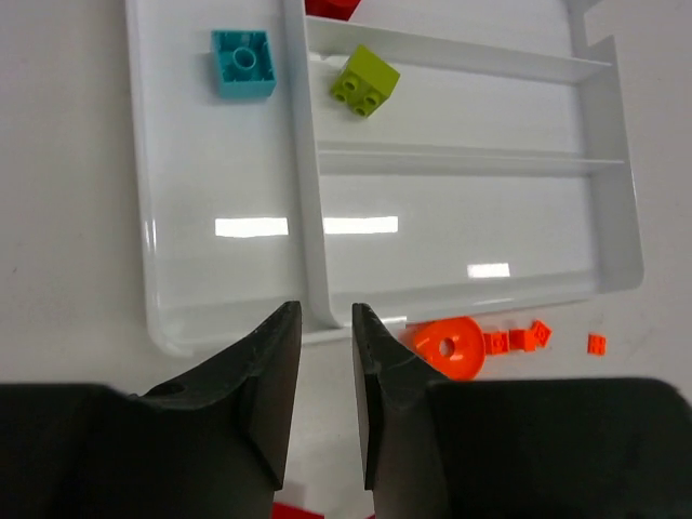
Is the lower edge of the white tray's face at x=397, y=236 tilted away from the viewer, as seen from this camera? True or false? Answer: false
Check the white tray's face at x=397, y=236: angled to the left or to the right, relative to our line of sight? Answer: right
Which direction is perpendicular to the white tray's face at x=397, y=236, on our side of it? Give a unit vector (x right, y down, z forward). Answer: (0.35, -0.08, -0.93)
